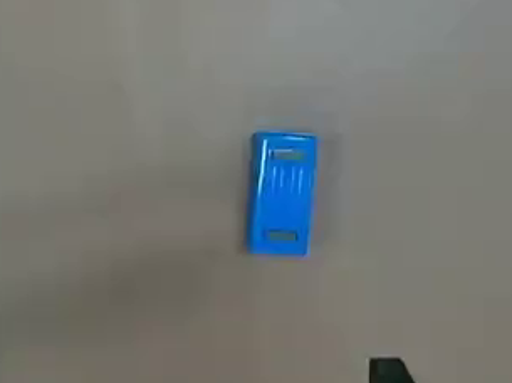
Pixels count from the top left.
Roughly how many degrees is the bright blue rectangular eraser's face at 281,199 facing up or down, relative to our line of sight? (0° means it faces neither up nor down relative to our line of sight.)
Down by 12°.

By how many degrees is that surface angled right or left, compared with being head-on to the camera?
Right by 6°.

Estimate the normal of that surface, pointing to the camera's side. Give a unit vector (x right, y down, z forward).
x=0.07, y=0.19, z=-0.98

